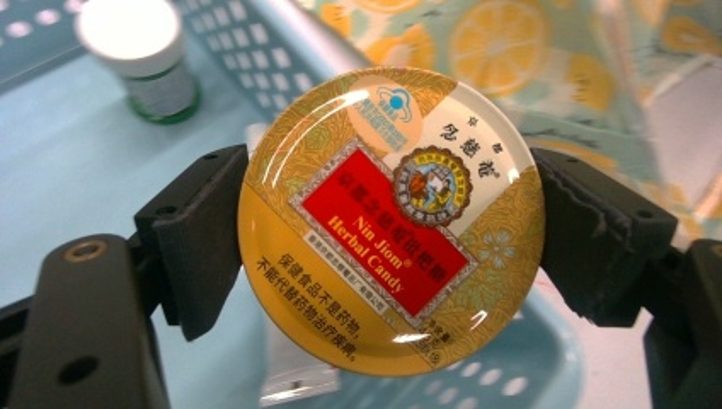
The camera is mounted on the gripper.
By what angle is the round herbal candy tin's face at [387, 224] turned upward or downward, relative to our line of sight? downward by 5 degrees
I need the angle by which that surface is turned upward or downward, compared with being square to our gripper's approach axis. upward by 15 degrees
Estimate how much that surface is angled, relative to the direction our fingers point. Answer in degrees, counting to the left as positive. -2
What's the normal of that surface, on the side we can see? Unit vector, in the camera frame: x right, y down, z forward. (0.04, 0.04, -1.00)
